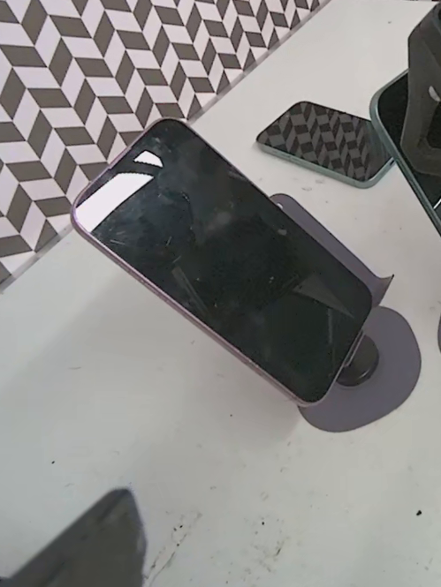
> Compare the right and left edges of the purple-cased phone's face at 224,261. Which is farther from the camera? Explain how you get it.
Normal (right, down, forward): (0.28, -0.08, -0.96)
Result: Right
